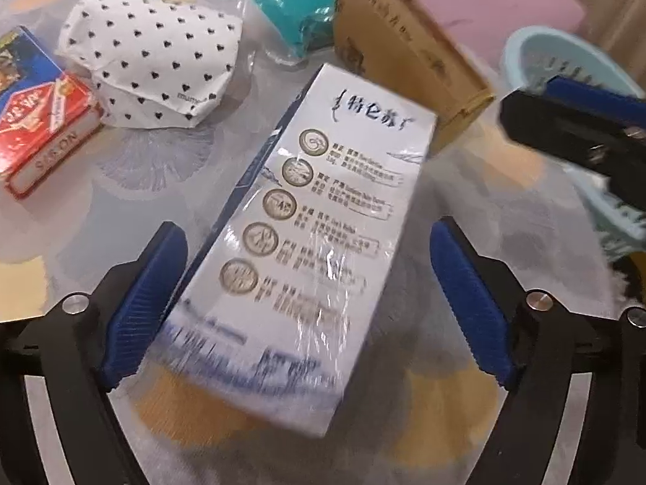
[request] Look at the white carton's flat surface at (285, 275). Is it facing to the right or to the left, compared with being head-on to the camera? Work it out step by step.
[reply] Normal (right, down, forward): [0.22, -0.38, -0.90]
Result: To the right.
